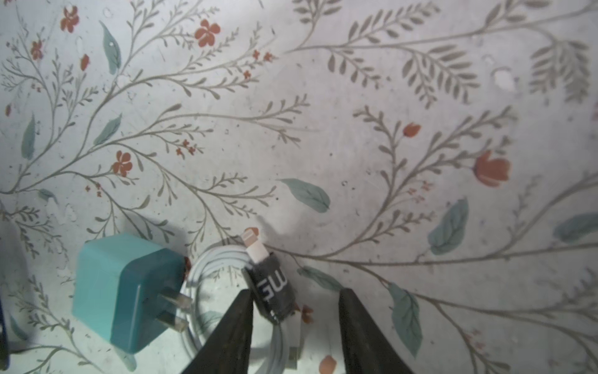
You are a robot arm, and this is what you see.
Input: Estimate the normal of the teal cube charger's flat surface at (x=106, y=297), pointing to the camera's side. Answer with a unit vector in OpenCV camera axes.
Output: (-0.23, 0.03, -0.97)
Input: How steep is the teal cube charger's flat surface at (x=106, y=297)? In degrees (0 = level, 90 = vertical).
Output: 2 deg.
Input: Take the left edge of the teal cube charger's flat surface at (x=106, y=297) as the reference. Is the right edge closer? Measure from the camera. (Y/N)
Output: Y
